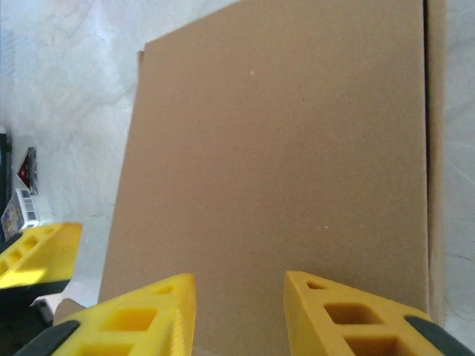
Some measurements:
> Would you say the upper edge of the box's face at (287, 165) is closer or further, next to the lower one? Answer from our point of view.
further
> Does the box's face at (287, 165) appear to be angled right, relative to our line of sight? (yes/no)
no
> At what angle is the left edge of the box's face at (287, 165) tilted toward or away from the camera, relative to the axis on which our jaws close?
away by 33°
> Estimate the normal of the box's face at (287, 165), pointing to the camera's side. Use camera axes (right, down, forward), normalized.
(-0.55, -0.17, -0.82)
